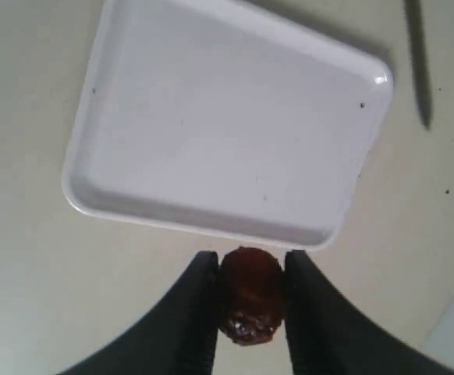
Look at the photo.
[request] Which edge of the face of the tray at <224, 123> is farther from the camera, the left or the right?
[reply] the right edge
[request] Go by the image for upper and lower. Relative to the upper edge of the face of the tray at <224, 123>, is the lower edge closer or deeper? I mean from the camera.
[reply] deeper
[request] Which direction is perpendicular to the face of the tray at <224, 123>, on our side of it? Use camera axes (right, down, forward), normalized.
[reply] x=0.29, y=0.31, z=-0.91
